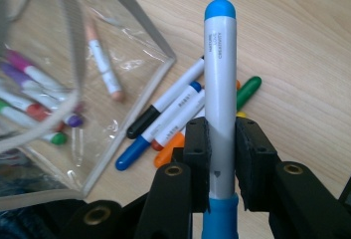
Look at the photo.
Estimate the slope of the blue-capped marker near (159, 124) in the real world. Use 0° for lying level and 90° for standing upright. 1 degree
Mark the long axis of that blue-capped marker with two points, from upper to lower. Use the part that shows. (198, 83) and (117, 169)
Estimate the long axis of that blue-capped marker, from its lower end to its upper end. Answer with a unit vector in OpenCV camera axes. (0.68, -0.73, -0.01)
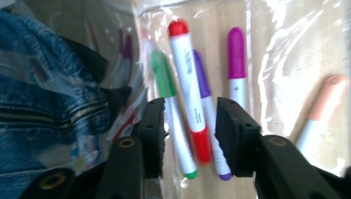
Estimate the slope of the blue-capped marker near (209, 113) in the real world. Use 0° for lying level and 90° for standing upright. 0 degrees
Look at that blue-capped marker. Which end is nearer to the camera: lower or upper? The upper end
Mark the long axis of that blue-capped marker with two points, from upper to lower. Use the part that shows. (196, 50) and (222, 181)
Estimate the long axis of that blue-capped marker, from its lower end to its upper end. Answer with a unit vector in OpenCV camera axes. (-0.21, -0.97, -0.11)
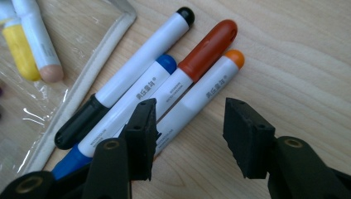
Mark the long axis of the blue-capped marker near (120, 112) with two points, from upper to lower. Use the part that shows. (172, 57) and (57, 179)
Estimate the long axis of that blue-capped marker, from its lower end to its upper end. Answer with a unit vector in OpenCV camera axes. (0.69, -0.72, -0.04)
